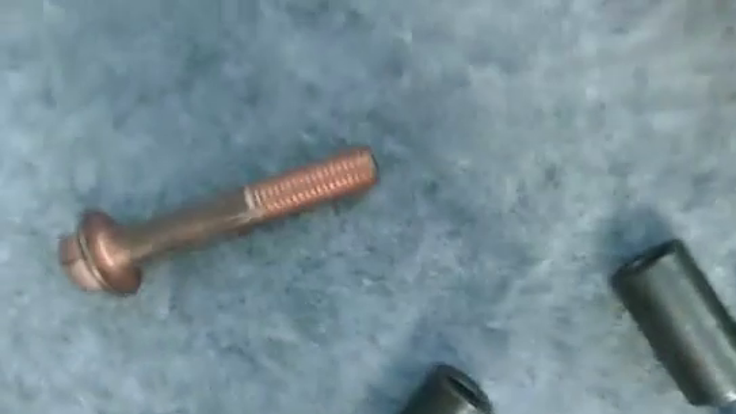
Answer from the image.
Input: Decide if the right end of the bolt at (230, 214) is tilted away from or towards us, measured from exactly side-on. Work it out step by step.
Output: Ends: right (375, 164); left (65, 271)
Axis, left to right (right, down, forward): x=0.93, y=-0.32, z=-0.16
Result: towards
